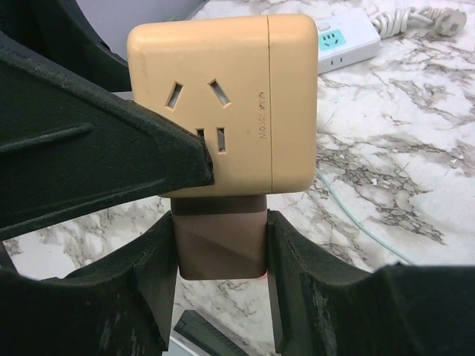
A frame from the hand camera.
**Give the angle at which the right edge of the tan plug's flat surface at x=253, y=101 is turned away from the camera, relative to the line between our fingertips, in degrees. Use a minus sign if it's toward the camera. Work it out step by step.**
Normal (right, down, forward): (-0.02, 0.27, -0.96)
Line between the fingertips: (1.00, -0.02, -0.02)
Result: 0

